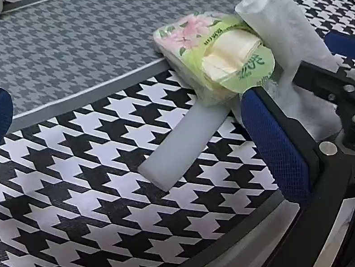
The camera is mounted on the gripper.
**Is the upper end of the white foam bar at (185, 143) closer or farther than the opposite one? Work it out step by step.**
Ends: upper (217, 100); lower (151, 183)
Axis, lower to upper (right, down, forward): (0.55, -0.69, 0.48)
Result: farther

